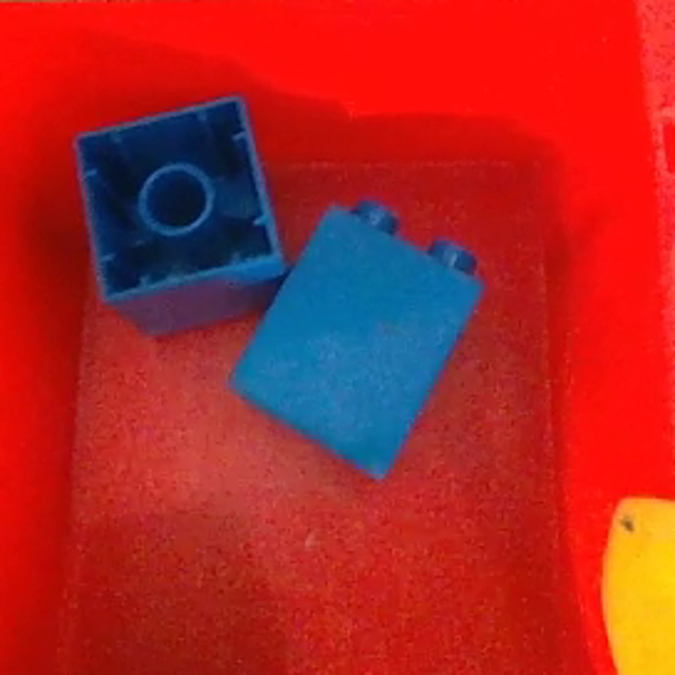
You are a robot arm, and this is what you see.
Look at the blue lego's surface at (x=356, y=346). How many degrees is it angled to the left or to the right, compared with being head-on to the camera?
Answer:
2° right
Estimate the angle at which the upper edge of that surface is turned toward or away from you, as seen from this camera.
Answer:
7° away
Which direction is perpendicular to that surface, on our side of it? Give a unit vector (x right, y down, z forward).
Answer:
(0.01, -0.14, -0.99)
